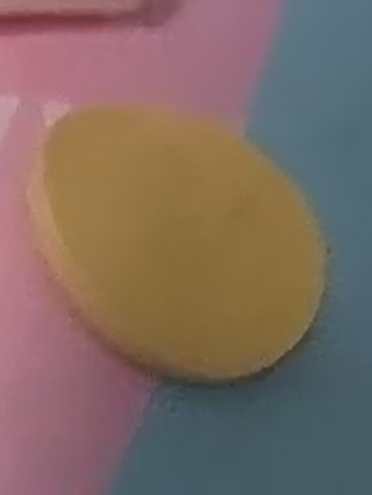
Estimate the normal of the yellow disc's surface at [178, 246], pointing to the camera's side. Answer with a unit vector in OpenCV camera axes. (0.38, -0.56, -0.74)
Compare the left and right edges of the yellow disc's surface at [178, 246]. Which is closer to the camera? The left edge.
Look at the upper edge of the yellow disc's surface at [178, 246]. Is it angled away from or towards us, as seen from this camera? Away from us.
